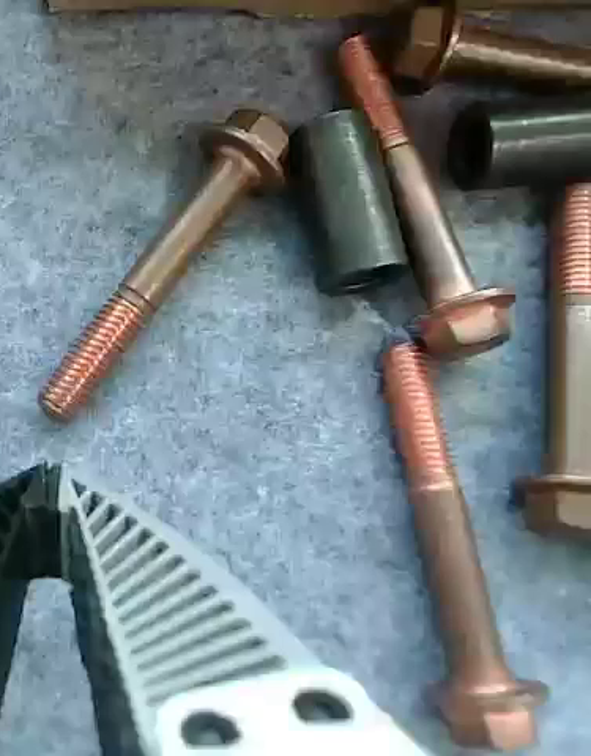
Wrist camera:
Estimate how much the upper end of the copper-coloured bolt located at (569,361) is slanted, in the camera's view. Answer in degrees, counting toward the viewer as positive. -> -23
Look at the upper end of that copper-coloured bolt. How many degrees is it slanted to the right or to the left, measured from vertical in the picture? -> 1 deg right
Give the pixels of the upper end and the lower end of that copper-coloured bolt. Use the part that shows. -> (572,185) and (564,535)
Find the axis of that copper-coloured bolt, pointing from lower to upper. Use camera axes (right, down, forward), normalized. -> [0.13, -0.94, 0.33]
